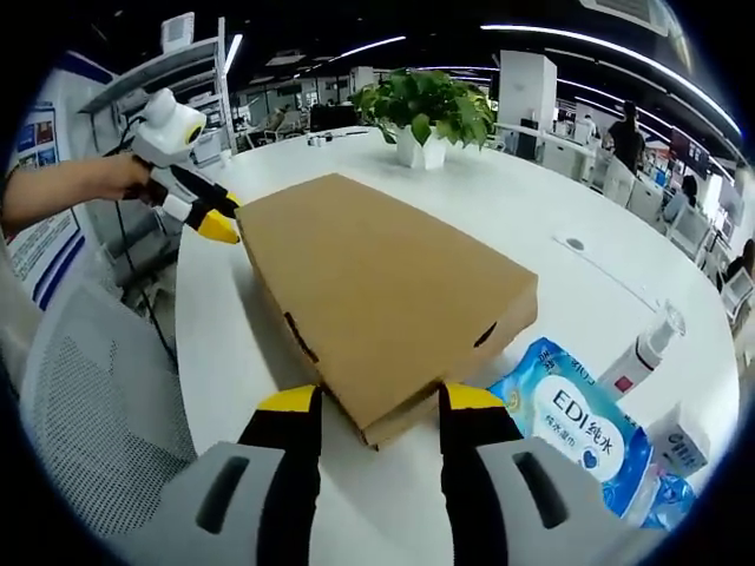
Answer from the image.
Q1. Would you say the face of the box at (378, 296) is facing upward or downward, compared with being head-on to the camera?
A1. Upward.

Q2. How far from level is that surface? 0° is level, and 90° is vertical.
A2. 1°.

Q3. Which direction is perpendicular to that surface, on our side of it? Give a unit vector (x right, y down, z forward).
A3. (-0.05, -0.73, -0.69)

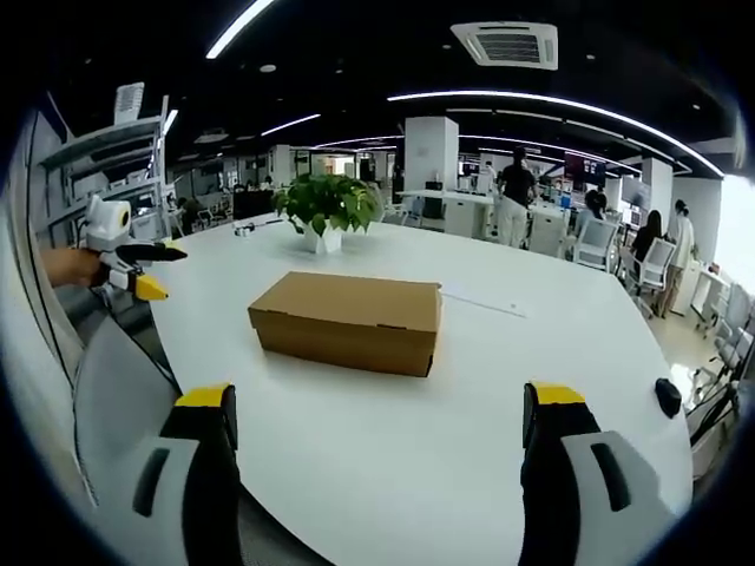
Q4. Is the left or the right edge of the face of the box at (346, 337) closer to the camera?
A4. The right edge.

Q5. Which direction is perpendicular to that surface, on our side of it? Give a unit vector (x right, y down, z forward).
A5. (-0.19, 0.46, -0.87)

